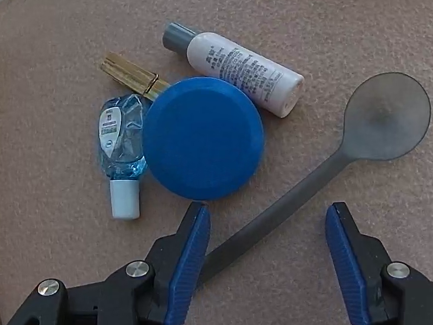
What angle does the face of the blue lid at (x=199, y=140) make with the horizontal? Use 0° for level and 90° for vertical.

22°

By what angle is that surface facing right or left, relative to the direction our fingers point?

9° right

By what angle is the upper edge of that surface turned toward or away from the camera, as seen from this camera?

1° toward

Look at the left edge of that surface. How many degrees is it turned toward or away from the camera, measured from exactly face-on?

4° away

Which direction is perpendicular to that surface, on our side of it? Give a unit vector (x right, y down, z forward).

[-0.01, 0.09, -1.00]

